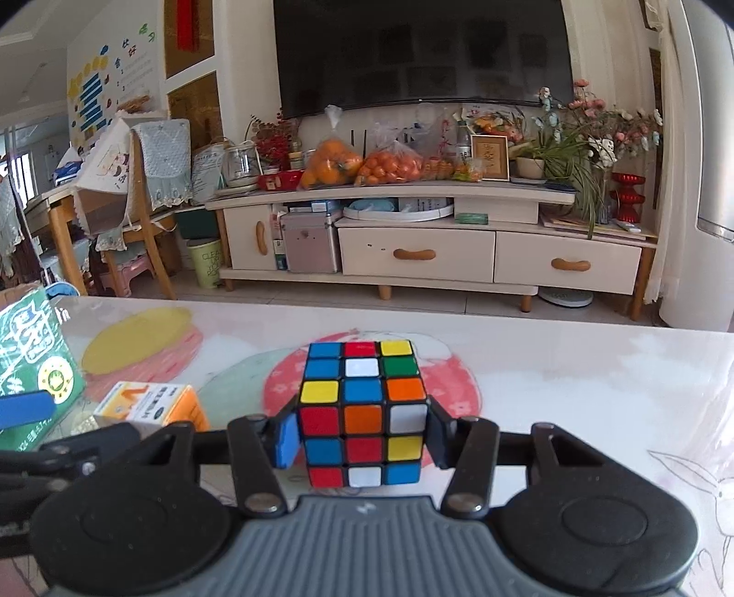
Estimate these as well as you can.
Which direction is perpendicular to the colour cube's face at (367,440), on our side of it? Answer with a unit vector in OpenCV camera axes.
x=0.02, y=0.27, z=-0.96
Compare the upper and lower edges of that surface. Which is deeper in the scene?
Lower.
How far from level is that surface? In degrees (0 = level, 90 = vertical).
80 degrees.
